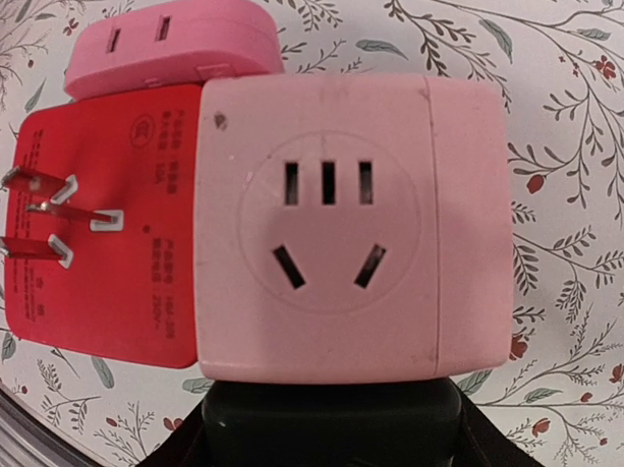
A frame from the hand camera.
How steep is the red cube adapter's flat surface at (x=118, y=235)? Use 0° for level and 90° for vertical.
7 degrees

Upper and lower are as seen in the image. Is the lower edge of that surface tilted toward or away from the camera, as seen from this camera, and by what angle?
6 degrees toward

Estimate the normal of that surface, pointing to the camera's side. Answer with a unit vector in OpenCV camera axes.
(-0.04, -0.08, -1.00)

